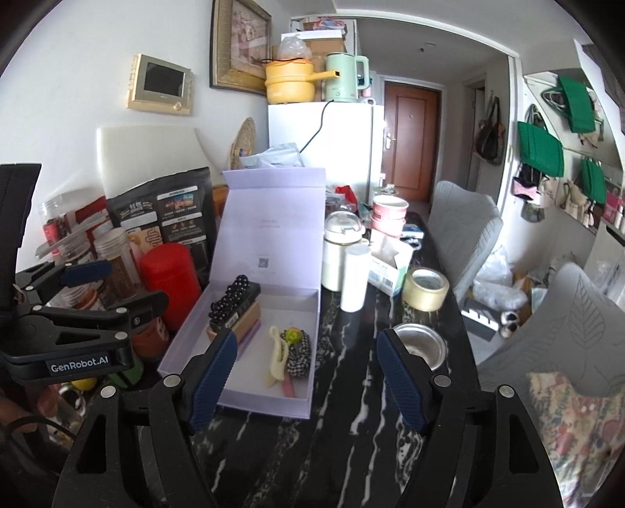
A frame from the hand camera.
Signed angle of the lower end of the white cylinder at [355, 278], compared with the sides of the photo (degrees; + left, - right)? 8
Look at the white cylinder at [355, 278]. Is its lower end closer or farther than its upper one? Farther.
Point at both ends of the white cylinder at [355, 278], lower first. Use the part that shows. [350, 312] and [359, 243]
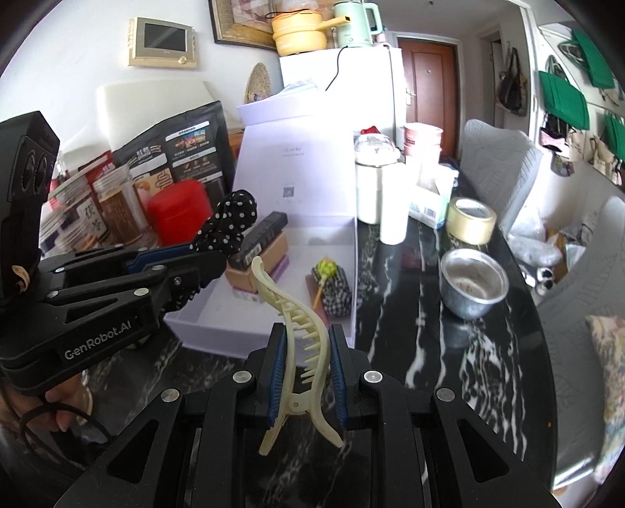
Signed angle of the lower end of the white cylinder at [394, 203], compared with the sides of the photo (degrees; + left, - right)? 3
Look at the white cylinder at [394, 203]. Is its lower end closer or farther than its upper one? Farther.
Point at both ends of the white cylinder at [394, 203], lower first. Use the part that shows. [391, 245] and [396, 162]
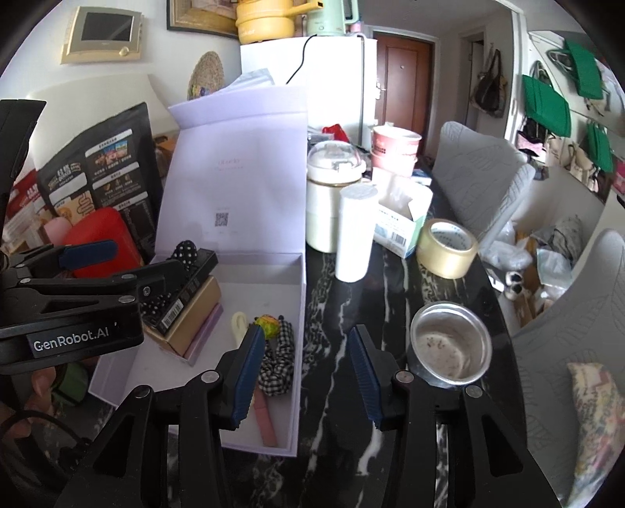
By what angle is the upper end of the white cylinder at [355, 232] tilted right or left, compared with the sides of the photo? Right by 6 deg.
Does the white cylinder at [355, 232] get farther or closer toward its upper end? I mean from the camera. Closer.
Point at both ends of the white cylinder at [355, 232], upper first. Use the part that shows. [360, 183] and [349, 282]
